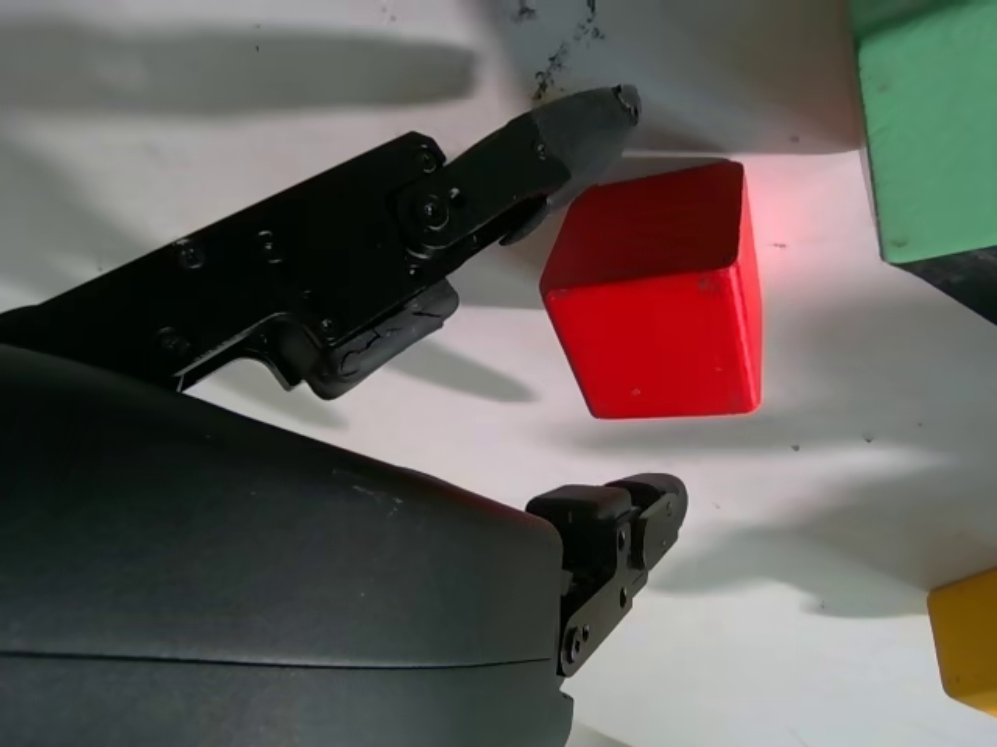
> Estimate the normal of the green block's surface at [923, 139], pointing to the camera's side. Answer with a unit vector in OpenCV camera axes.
x=-0.29, y=0.72, z=-0.63
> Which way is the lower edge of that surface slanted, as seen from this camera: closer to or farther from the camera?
farther
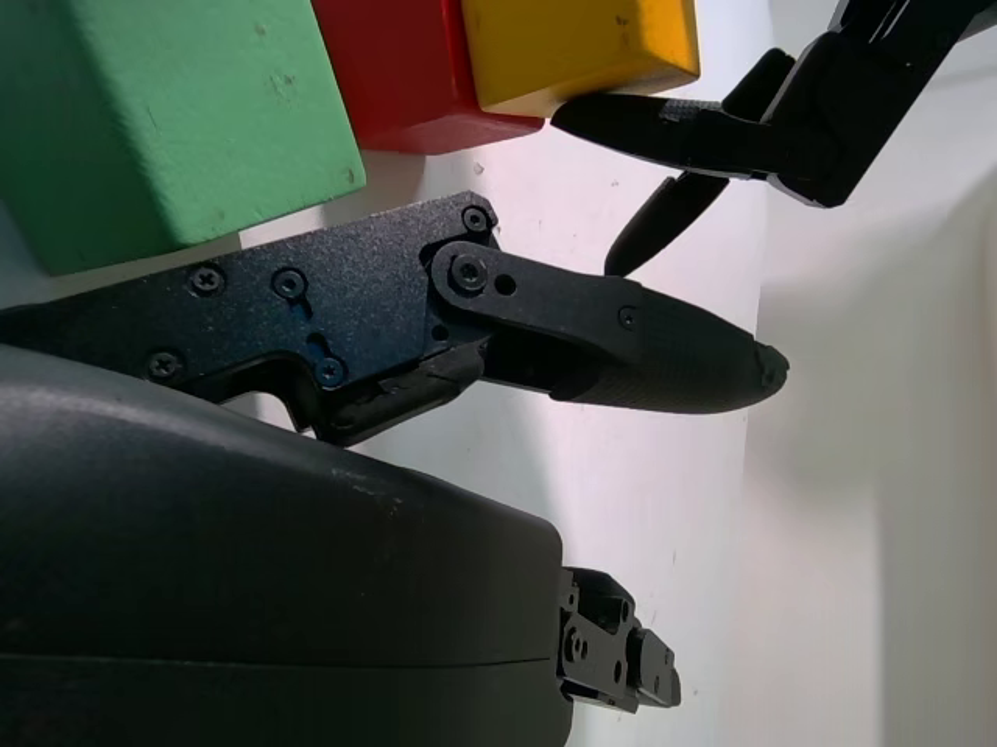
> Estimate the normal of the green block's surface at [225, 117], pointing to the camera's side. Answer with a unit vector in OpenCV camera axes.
x=0.83, y=-0.01, z=-0.56
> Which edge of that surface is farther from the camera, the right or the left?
right
